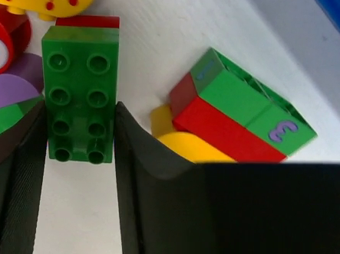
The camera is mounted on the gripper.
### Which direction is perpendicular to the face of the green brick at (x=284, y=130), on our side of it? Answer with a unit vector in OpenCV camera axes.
[0.08, 0.55, -0.83]

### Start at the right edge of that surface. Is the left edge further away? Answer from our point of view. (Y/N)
N

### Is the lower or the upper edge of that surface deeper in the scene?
The lower edge.

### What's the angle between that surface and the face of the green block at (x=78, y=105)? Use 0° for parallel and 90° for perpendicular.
5°.

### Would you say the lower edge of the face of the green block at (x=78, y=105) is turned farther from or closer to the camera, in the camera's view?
Farther from the camera.

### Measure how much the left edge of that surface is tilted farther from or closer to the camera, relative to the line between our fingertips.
Farther from the camera by 3°.

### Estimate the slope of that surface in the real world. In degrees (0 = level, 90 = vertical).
5°.

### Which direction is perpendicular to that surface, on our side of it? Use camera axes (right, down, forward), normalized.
[0.16, 0.57, -0.81]

